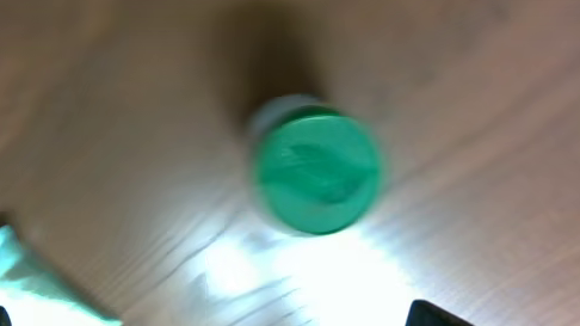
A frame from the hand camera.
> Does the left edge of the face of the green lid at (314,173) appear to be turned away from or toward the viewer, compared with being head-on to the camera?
Toward
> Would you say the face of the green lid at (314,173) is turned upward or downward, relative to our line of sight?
Down
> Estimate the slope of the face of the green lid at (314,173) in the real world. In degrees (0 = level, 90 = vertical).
9°
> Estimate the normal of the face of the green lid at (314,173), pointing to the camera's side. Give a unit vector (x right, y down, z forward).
[0.17, 0.13, -0.98]
